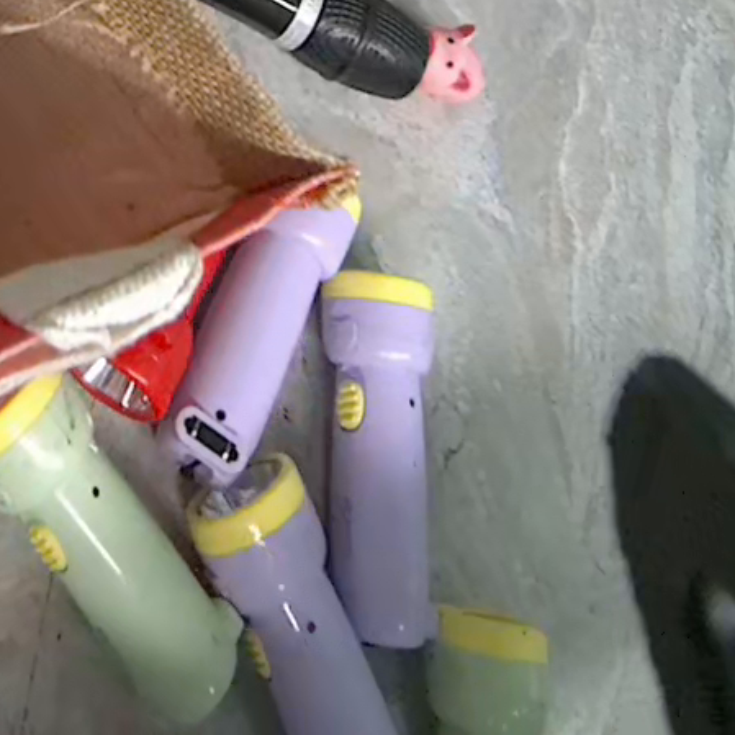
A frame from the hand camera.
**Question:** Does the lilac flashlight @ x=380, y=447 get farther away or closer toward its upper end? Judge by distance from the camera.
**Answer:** closer

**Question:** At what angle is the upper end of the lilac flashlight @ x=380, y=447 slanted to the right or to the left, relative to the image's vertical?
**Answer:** 0°

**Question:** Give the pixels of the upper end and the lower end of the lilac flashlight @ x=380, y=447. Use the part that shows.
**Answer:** x=379, y=272 and x=381, y=646

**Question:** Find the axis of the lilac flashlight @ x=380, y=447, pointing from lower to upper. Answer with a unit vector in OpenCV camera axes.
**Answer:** [0.06, -0.99, -0.12]

